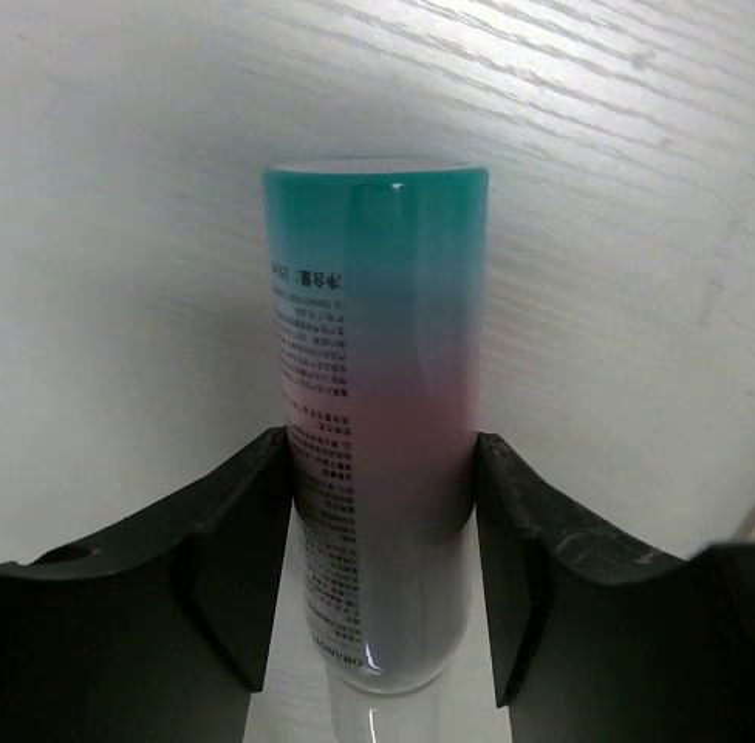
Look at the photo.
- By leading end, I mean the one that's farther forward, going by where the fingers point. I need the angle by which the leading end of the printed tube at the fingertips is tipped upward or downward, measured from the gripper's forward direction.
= 62° up
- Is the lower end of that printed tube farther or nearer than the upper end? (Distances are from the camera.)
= farther
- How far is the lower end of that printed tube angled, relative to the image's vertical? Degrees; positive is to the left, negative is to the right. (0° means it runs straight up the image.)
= -3
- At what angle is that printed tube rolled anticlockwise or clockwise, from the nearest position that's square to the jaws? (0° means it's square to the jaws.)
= 2° anticlockwise
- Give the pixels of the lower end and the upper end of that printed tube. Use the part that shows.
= (395,692) and (368,159)
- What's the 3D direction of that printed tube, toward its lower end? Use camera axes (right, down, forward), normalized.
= (0.05, 0.93, 0.37)
